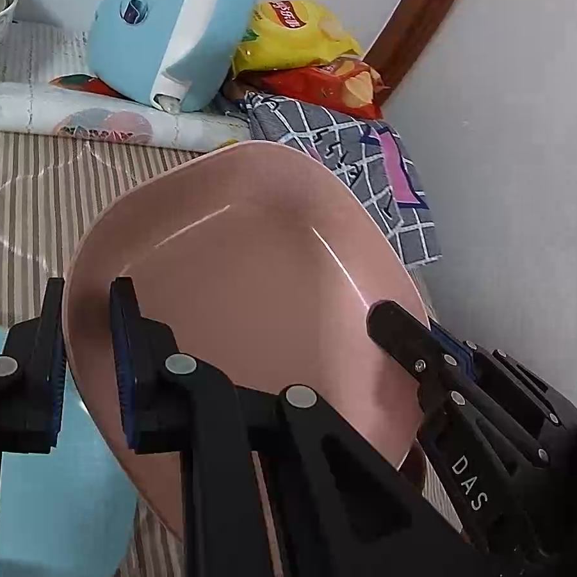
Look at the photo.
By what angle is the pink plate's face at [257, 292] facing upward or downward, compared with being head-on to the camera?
14° up
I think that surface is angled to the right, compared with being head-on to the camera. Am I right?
yes
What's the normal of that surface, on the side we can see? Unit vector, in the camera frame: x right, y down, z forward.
[0.59, -0.22, -0.77]
